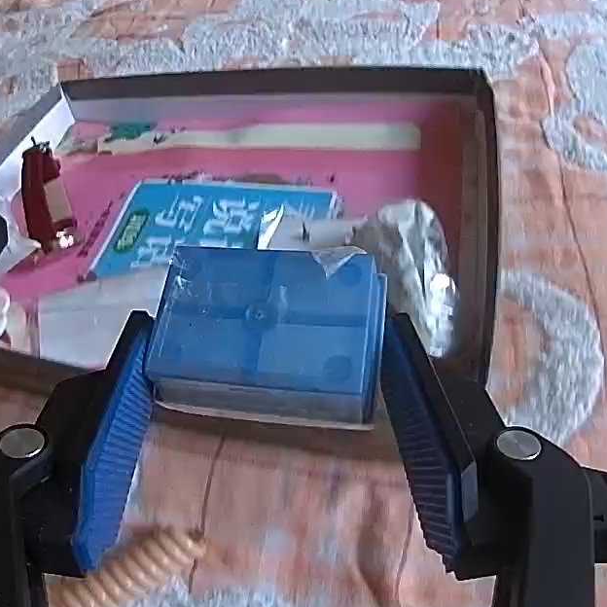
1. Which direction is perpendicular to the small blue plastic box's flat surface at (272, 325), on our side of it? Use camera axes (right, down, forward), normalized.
(0.00, -0.43, -0.90)
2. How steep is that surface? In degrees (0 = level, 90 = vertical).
17°.
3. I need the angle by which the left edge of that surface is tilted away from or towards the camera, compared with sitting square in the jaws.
3° away.
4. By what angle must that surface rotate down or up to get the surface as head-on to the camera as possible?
Turn it 23° down.
